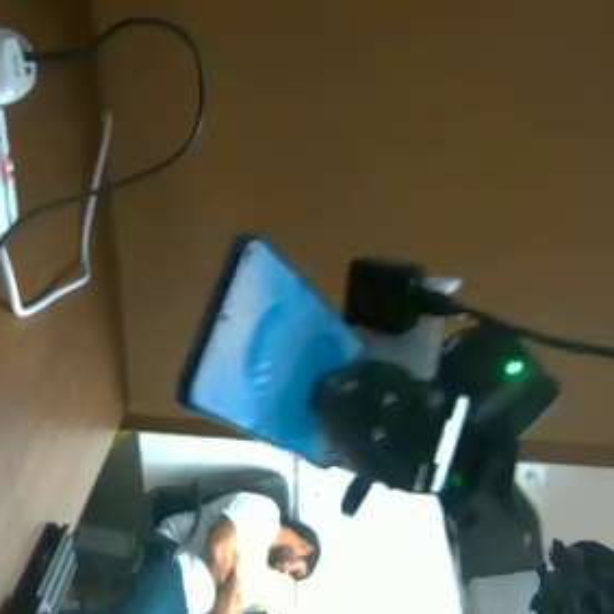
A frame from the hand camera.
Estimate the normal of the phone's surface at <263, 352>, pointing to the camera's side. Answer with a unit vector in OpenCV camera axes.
x=0.86, y=0.21, z=-0.47

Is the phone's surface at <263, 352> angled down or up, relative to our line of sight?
down

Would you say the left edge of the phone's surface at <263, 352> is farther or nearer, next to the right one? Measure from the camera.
nearer

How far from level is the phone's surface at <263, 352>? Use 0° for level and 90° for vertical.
30 degrees

